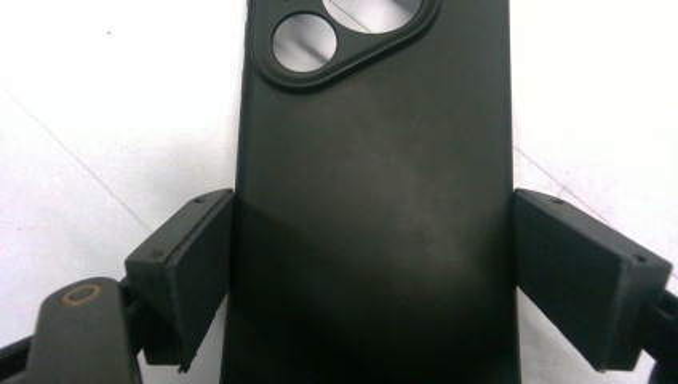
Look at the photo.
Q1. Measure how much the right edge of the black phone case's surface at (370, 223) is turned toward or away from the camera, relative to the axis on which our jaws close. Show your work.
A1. Normal (right, down, forward): (-0.01, -0.10, -1.00)
Line between the fingertips: (1.00, 0.01, 0.01)
Result: Toward by 1 degree.

